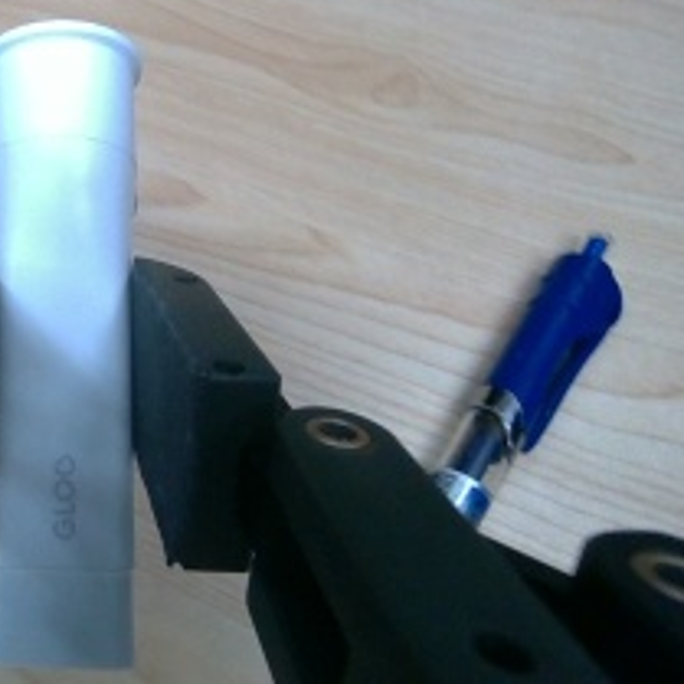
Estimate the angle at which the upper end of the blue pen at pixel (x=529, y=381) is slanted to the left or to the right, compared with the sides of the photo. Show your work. Ends: upper (x=615, y=240); lower (x=449, y=510)
Result: To the right by 32 deg.
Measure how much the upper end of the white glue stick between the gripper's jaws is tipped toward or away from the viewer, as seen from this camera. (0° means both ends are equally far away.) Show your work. Ends: upper (x=53, y=20); lower (x=64, y=667)
Axis, lower to upper (right, down, forward): (-0.06, -0.99, 0.08)
Result: Away from the viewer by 7 deg.
